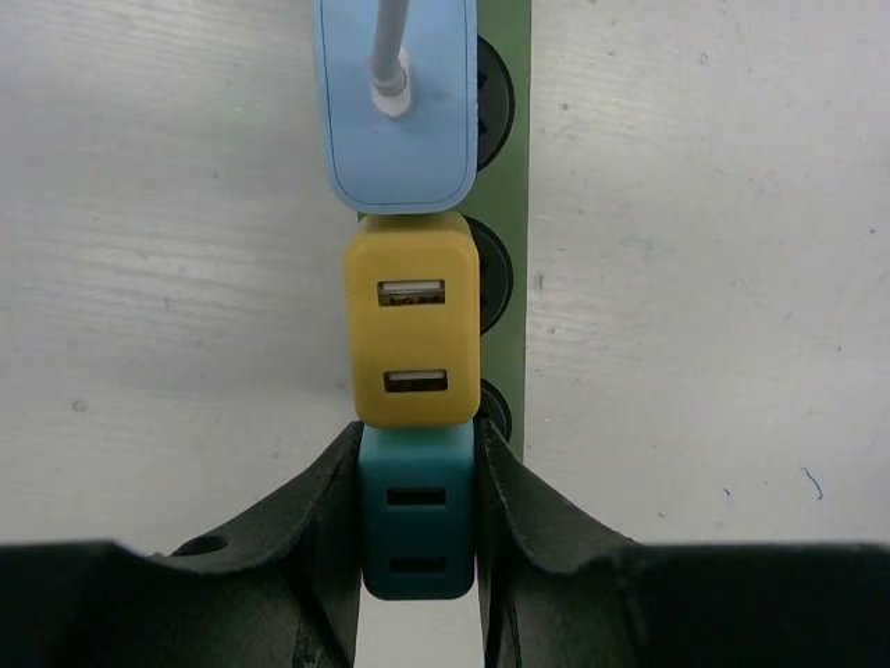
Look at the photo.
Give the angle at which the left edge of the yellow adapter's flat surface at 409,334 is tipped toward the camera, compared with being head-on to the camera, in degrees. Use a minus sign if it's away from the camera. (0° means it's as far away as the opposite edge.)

-4

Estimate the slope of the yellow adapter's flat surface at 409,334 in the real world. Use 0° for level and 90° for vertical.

10 deg

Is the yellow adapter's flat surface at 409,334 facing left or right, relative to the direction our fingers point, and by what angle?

0 deg

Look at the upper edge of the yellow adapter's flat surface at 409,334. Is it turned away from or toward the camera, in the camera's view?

toward the camera

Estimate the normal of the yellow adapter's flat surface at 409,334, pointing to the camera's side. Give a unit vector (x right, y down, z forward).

(-0.01, 0.32, -0.95)

